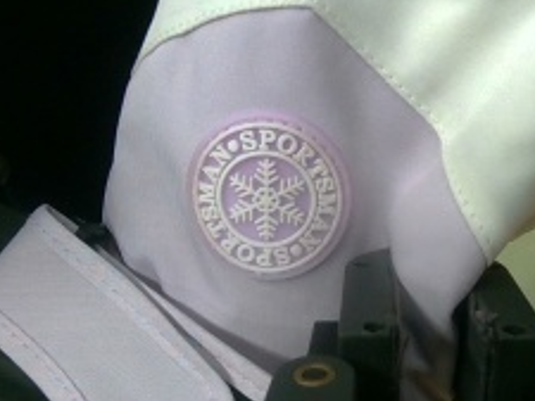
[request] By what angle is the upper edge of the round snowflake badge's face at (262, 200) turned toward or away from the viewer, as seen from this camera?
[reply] 8° toward
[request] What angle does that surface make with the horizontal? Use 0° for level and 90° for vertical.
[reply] 51°
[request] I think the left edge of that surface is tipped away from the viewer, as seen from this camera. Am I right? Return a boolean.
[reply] true
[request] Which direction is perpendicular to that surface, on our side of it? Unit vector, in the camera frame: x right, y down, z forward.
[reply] x=-0.22, y=0.14, z=-0.97
